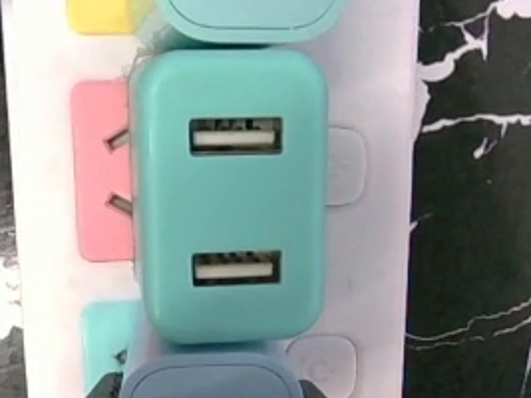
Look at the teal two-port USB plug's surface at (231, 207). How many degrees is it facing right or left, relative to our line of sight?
7 degrees right.
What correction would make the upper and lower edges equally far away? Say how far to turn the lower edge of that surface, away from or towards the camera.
Turn it 9 degrees towards the camera.
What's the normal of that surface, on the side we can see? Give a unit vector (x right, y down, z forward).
x=0.16, y=0.15, z=-0.98
